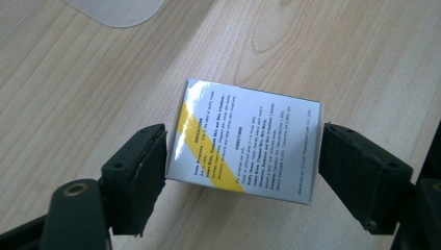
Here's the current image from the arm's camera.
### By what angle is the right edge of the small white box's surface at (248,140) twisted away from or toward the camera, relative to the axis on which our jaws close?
0 deg.

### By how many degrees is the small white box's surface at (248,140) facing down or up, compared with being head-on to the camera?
4 deg up.

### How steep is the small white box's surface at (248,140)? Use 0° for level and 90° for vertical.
3 deg.

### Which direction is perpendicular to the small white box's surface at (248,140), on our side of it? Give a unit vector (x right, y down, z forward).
(0.01, -0.14, -0.99)

